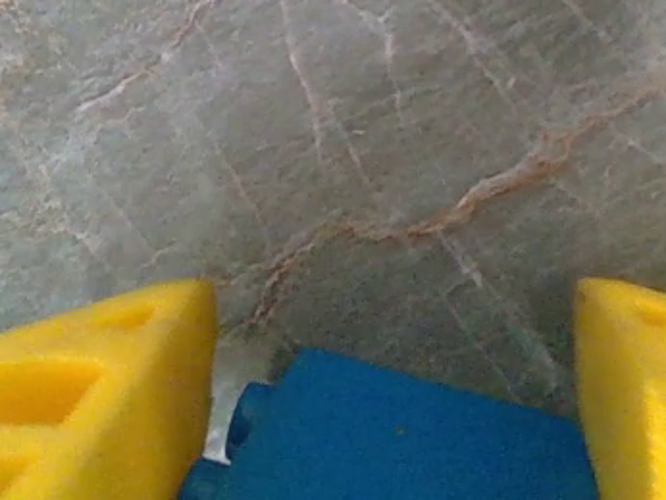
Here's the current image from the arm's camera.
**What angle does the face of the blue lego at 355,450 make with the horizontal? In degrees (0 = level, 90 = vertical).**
72°

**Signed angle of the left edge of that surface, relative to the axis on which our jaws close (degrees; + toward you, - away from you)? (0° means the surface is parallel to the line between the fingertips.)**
4

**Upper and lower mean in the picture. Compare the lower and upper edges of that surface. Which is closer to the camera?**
the lower edge

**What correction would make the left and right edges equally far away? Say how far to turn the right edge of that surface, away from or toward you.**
turn it 3° toward me

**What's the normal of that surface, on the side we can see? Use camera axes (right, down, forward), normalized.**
[0.03, -0.78, -0.62]

